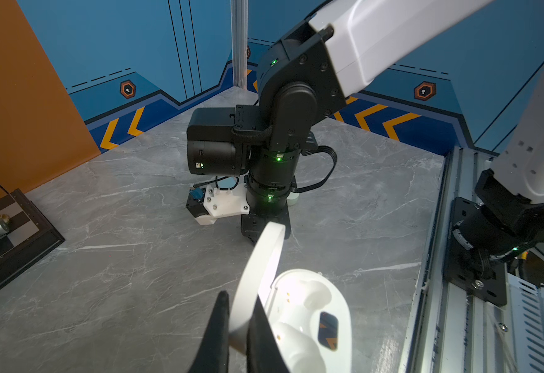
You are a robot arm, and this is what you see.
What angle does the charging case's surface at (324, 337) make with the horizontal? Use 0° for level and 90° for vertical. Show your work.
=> Normal (right, down, forward): [0.29, -0.80, -0.53]
Up: [0.10, -0.70, -0.71]
Result: 16°.
